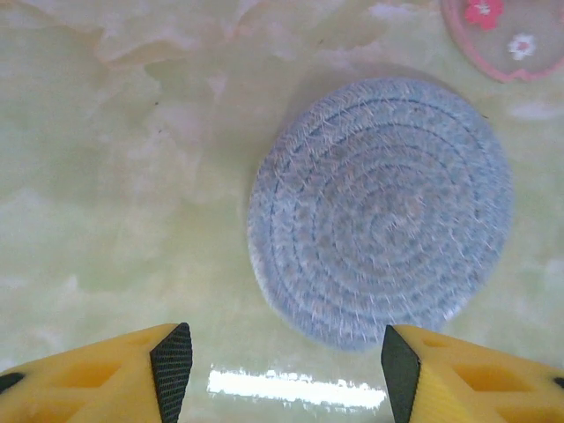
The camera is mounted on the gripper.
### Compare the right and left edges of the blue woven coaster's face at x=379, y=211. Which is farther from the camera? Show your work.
Normal (right, down, forward): x=0.11, y=0.17, z=-0.98
Result: the right edge

